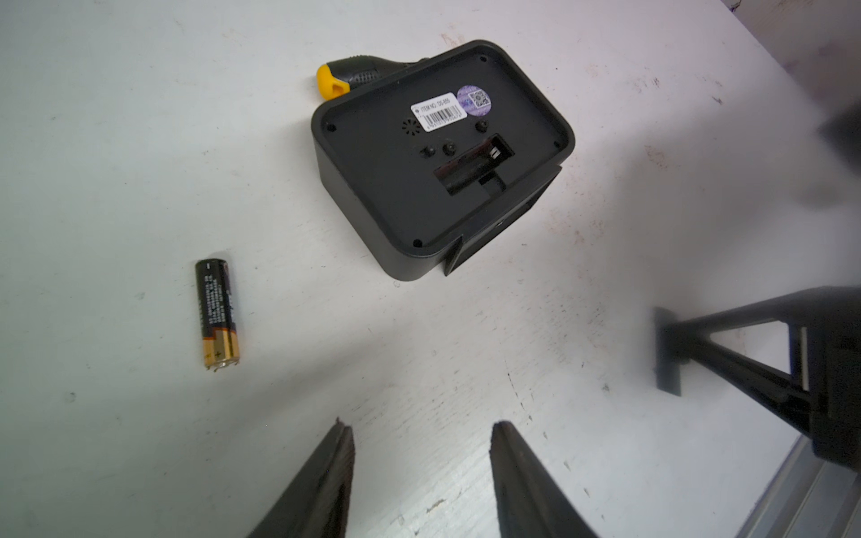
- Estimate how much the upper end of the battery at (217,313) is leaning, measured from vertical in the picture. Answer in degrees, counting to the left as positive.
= 6
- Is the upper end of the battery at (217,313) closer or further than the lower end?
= Further
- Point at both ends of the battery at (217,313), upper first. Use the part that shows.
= (211,258) and (223,369)
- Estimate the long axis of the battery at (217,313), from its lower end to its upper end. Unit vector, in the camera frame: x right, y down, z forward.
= (-0.29, -0.93, 0.23)
